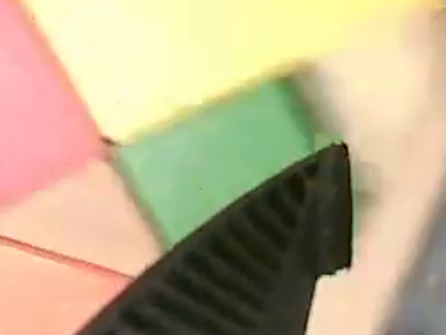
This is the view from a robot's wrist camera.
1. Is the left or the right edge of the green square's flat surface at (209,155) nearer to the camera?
The right edge
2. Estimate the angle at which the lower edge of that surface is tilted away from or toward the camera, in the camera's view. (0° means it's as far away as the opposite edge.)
Away from the camera by 21°
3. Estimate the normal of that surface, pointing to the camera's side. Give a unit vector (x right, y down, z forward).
[-0.17, 0.36, -0.92]
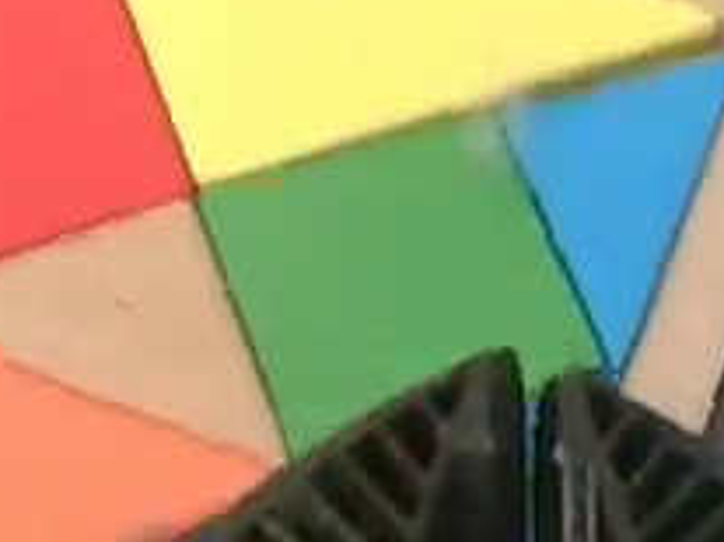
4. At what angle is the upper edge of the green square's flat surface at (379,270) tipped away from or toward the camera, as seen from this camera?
Away from the camera by 21°
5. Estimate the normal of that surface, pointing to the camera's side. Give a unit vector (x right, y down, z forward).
[0.04, -0.37, -0.93]
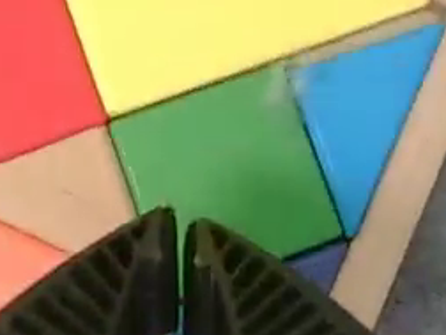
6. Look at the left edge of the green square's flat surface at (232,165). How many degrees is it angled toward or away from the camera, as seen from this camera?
Toward the camera by 4°
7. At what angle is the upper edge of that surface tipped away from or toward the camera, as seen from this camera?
Away from the camera by 4°
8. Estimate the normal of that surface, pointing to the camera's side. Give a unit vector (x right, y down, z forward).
[0.06, -0.06, -1.00]
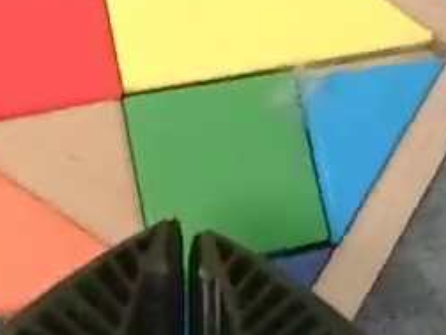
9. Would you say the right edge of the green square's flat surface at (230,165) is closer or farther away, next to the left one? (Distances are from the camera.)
Farther away
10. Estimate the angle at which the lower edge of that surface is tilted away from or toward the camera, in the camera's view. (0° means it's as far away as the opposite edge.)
Toward the camera by 7°
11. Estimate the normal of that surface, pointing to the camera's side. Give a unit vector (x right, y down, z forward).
[0.18, -0.12, -0.98]
